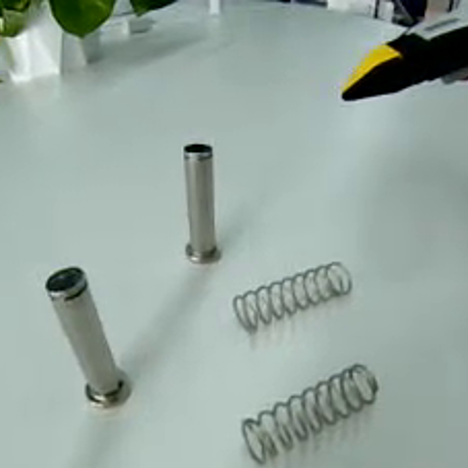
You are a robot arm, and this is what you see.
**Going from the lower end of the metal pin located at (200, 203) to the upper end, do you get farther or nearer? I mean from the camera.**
nearer

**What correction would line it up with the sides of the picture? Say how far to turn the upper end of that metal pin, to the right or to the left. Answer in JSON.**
{"turn": "right", "degrees": 4}

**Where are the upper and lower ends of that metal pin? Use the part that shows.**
(196, 144) and (204, 263)

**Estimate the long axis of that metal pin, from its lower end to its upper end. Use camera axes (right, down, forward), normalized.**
(0.01, -0.79, -0.62)

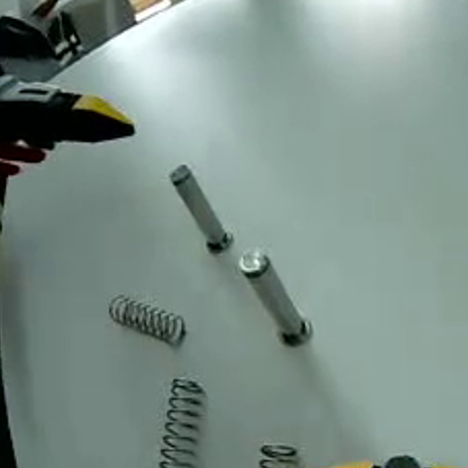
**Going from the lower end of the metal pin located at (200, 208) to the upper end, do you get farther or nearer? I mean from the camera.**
nearer

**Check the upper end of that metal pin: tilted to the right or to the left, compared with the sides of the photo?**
left

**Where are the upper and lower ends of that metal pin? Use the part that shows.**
(177, 167) and (224, 249)

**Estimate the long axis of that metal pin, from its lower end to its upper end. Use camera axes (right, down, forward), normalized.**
(-0.35, -0.62, -0.70)

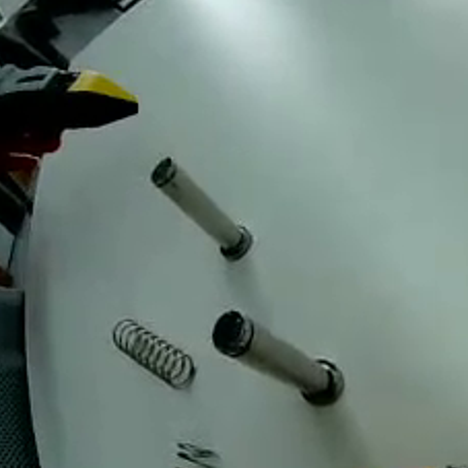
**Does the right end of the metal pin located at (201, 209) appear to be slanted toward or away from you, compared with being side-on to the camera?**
away

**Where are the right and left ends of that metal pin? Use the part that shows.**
(247, 252) and (156, 165)

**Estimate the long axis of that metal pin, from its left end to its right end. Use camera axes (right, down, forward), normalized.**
(0.54, 0.48, 0.69)

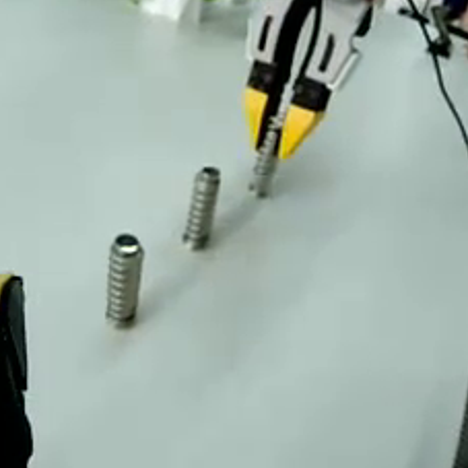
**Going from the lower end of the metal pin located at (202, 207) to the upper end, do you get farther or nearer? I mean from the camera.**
nearer

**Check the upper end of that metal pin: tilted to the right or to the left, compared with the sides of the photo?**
right

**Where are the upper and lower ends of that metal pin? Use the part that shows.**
(210, 166) and (194, 248)

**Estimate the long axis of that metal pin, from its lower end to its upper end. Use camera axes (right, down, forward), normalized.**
(0.19, -0.73, -0.65)

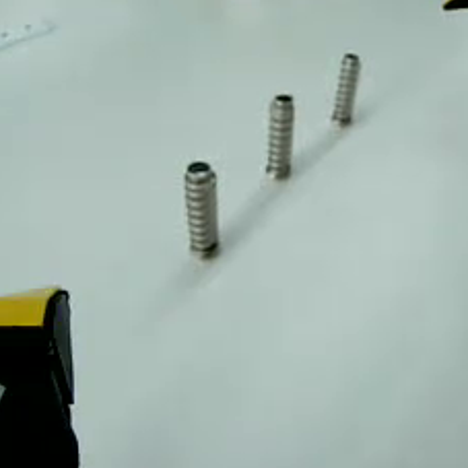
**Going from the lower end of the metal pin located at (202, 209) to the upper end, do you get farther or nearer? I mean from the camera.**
nearer

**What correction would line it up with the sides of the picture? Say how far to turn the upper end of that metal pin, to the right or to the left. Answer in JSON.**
{"turn": "right", "degrees": 3}

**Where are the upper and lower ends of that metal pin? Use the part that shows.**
(199, 161) and (205, 256)

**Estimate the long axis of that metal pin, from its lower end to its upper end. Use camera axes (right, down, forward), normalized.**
(0.01, -0.67, -0.75)

